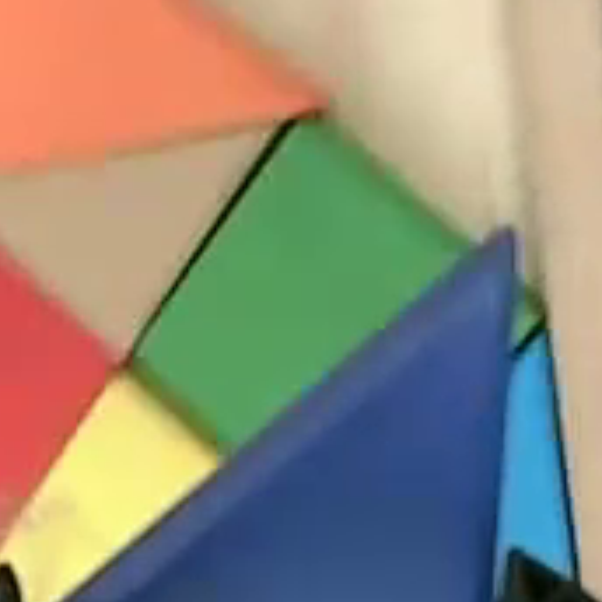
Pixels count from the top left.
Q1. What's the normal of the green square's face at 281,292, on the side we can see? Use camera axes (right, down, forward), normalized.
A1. [-0.33, 0.14, -0.93]

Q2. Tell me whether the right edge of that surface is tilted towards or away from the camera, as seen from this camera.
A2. Towards.

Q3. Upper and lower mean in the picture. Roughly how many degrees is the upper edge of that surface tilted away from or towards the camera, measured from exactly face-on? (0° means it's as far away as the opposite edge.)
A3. Towards by 8 degrees.

